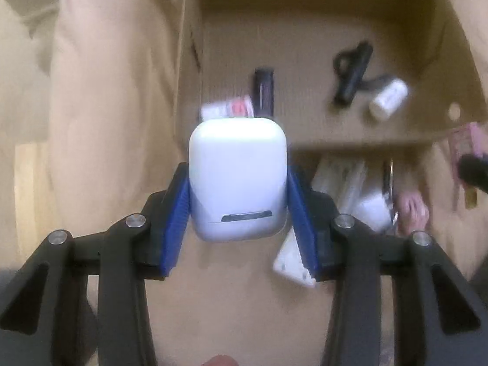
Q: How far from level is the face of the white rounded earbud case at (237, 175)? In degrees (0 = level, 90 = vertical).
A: 15°
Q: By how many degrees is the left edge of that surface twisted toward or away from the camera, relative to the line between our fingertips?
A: toward the camera by 6°
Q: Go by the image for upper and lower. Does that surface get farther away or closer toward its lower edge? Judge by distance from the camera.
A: farther away
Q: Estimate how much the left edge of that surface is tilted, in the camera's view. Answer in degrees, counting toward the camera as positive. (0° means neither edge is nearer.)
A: 6
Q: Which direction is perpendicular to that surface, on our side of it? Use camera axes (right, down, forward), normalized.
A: (0.13, 0.18, -0.98)
